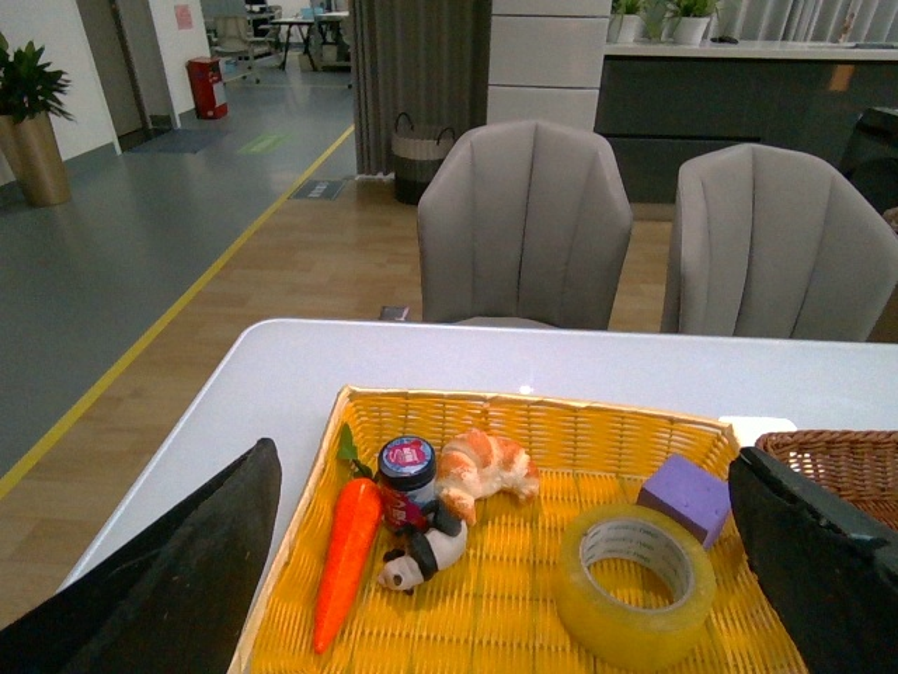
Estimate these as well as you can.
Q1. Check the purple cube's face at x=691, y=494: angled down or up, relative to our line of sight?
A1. Up.

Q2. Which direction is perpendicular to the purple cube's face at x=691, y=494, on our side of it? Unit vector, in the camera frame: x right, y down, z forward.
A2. x=0.03, y=-0.82, z=-0.58

